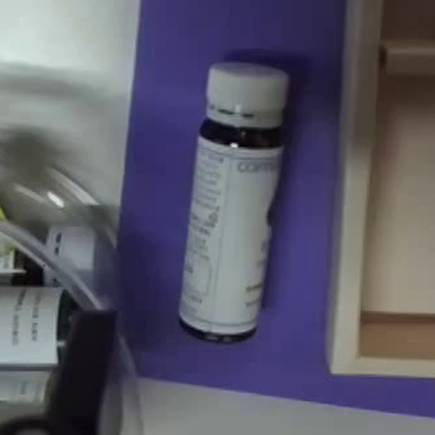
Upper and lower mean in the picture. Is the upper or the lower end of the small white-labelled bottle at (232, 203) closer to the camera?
Upper
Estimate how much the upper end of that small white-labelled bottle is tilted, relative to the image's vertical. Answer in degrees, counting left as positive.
-8
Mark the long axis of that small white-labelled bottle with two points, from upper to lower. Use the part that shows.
(251, 63) and (212, 341)
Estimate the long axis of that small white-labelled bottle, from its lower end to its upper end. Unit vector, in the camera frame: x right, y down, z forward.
x=0.13, y=-0.95, z=-0.30
